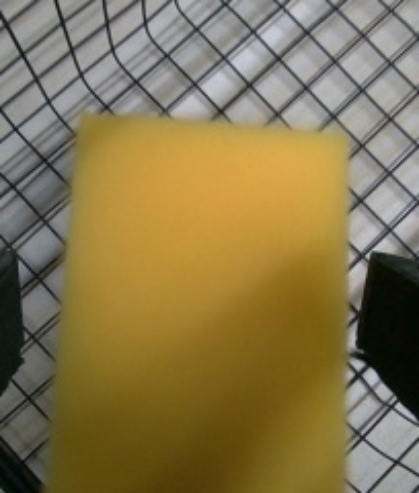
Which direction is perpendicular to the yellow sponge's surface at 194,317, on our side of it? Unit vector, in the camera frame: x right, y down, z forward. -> x=0.16, y=-0.11, z=-0.98
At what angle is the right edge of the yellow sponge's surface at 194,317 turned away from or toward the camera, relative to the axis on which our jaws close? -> 2° away
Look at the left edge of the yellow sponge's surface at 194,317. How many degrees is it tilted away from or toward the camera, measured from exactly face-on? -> 7° toward
